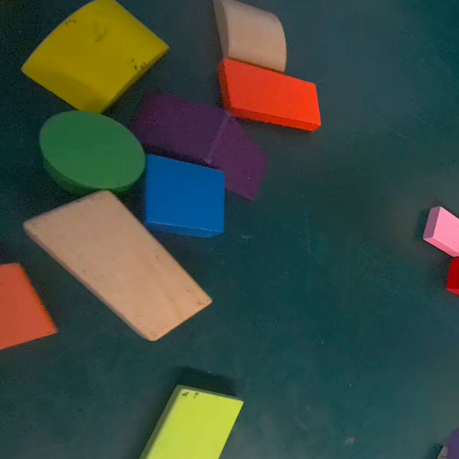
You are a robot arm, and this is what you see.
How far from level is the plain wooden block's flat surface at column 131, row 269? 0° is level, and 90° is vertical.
2 deg
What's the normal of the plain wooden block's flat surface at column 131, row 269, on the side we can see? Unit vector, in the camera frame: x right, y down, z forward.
[0.18, -0.09, -0.98]
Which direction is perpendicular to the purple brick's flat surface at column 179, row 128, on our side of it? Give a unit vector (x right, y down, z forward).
[-0.46, -0.34, -0.82]
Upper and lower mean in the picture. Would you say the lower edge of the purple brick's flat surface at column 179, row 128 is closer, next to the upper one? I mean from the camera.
Yes
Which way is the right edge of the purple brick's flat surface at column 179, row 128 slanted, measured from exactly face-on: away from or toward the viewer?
Toward
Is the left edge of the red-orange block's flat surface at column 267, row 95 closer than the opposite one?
Yes
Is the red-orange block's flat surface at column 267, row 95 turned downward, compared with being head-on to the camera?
No
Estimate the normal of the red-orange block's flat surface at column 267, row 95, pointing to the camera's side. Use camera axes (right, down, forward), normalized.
[0.19, -0.09, -0.98]
